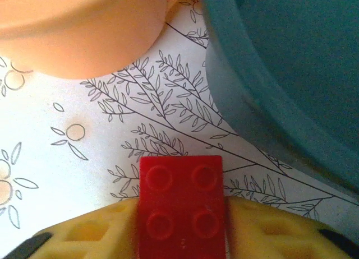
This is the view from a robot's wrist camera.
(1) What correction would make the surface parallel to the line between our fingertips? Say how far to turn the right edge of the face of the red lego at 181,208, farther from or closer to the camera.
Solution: turn it 1 degree closer to the camera
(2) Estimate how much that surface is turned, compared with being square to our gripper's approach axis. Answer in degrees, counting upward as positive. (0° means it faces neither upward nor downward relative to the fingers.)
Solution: 33
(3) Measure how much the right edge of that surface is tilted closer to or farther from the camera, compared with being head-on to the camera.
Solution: 1 degree farther from the camera
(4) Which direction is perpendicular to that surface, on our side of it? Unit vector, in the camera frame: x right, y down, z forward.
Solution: [0.01, -0.11, -0.99]
